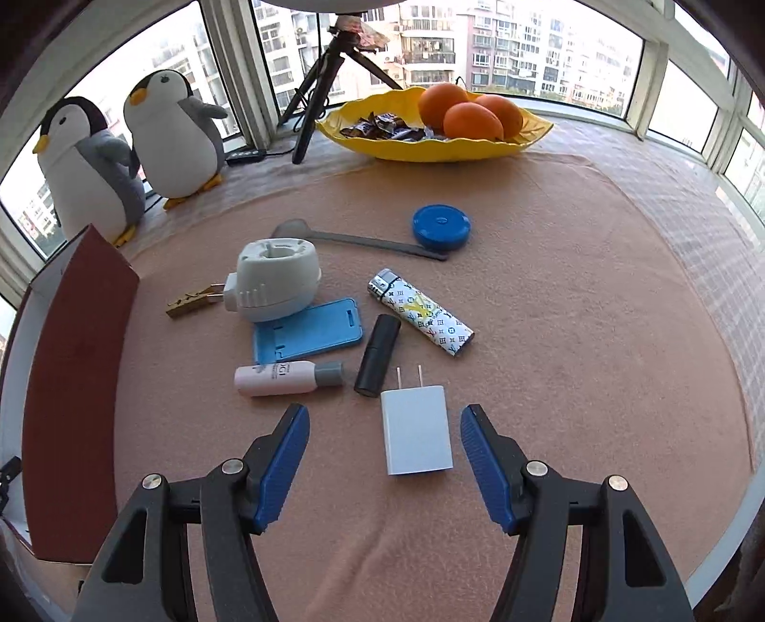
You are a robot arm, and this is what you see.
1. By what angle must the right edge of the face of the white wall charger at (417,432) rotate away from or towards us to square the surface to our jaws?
Turn it away from us by 5 degrees
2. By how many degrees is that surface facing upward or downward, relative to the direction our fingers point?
Upward by 43 degrees
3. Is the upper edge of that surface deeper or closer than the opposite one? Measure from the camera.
Deeper
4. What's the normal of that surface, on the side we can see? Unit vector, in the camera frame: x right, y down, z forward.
[-0.09, -0.53, -0.84]
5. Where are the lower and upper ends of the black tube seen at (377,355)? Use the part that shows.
(365,396) and (389,314)
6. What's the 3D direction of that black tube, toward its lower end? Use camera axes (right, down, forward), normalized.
[-0.26, 0.84, -0.48]
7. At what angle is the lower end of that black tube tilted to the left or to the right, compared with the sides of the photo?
To the left by 17 degrees
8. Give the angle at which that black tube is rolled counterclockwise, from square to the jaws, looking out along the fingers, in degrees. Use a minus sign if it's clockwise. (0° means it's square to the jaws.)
-19
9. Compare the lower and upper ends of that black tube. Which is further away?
The upper end
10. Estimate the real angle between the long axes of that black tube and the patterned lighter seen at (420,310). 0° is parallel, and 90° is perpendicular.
60 degrees
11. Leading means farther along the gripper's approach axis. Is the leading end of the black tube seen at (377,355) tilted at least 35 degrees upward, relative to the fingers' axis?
Yes
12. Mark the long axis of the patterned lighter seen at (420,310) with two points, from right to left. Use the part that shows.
(465,347) and (373,275)
